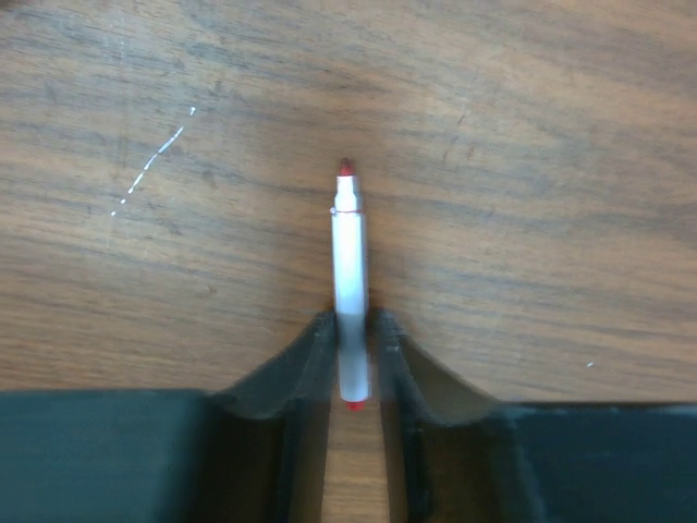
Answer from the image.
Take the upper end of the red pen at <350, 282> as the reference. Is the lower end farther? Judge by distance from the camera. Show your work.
Ends: lower <355, 407>; upper <346, 160>
Axis, upper to lower (right, down, forward): x=0.04, y=0.97, z=0.22
Result: Yes
